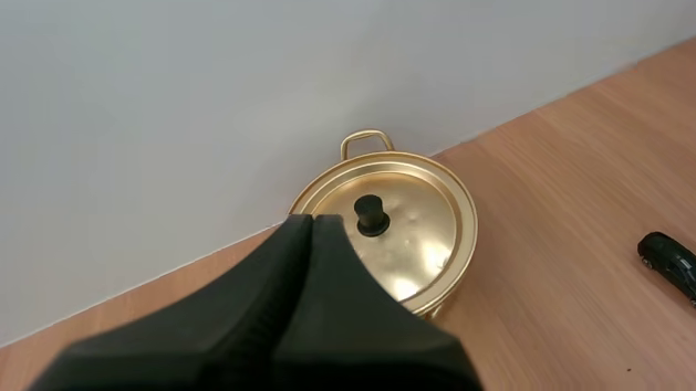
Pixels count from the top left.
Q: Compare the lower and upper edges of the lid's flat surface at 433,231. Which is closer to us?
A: the lower edge
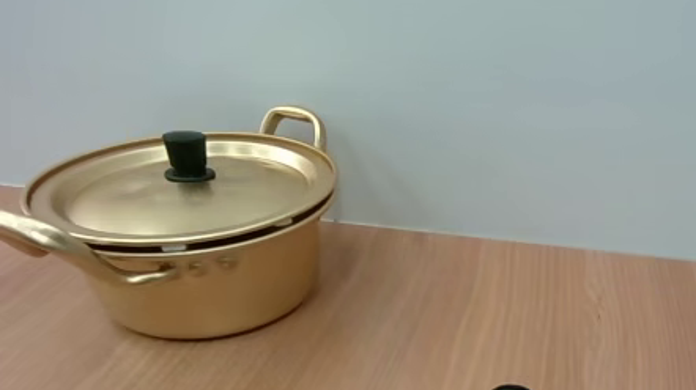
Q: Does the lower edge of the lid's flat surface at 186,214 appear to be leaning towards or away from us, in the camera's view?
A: towards us
